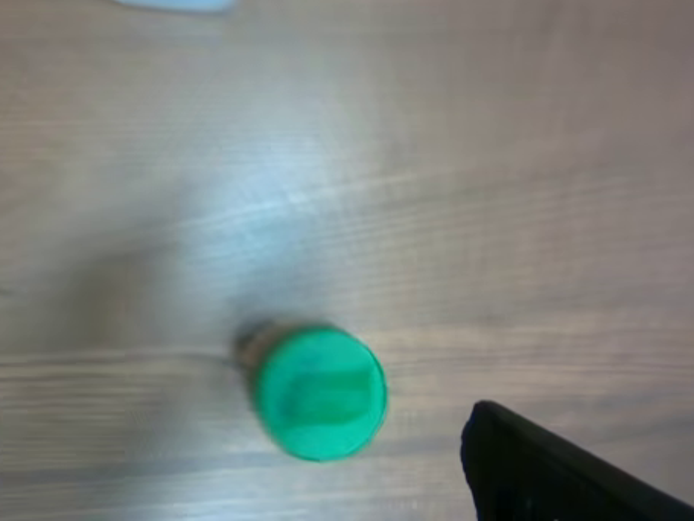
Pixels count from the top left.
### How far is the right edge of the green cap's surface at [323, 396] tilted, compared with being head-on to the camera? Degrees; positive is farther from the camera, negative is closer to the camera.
15

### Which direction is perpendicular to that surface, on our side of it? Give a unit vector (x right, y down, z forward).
x=0.31, y=0.00, z=-0.95

